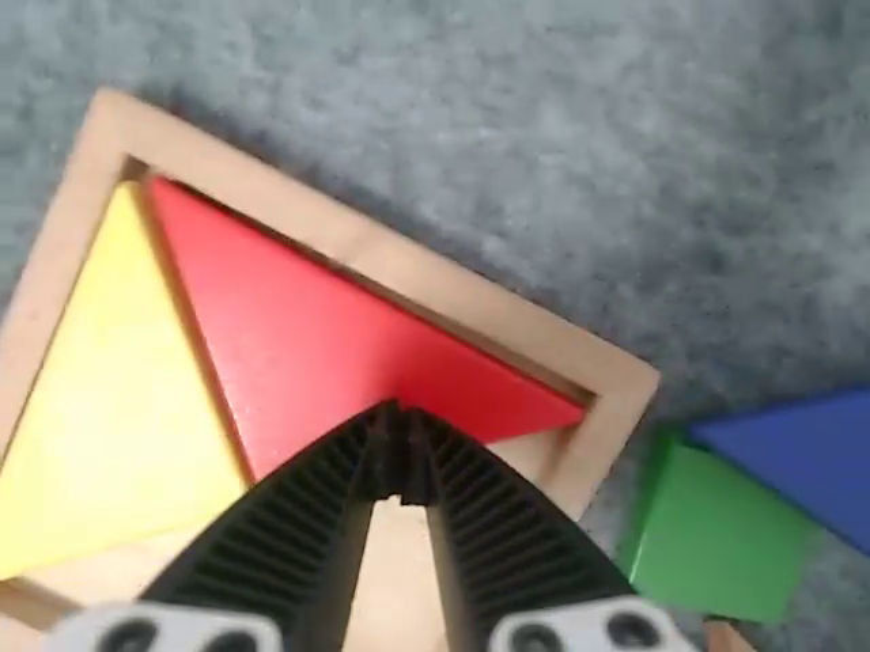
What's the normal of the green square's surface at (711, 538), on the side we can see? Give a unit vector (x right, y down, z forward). (-0.03, 0.17, -0.98)
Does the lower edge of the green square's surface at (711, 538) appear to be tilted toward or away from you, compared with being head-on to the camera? Away
